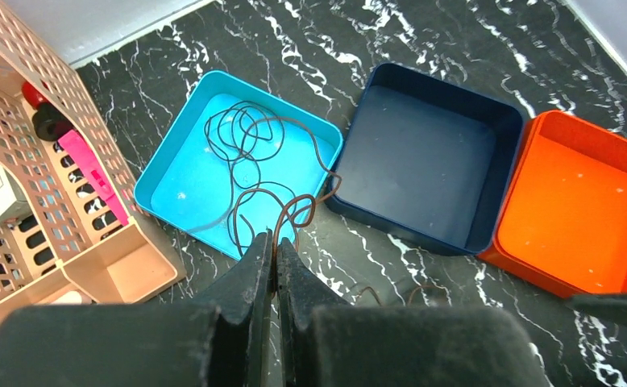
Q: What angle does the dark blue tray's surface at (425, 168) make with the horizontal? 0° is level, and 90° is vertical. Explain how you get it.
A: Normal (right, down, forward): (0.08, -0.21, -0.97)
Up: (0.09, -0.21, -0.97)
Result: 1 deg.
